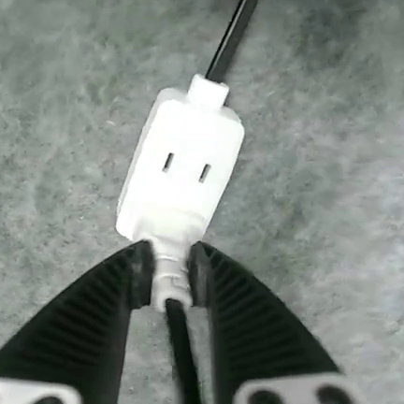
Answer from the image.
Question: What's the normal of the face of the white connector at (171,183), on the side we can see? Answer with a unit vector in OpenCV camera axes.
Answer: [0.09, 0.47, -0.88]

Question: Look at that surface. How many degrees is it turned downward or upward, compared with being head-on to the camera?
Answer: 25 degrees downward

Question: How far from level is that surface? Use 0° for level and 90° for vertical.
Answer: 2 degrees

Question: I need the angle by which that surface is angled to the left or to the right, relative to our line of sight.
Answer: 1 degree to the right

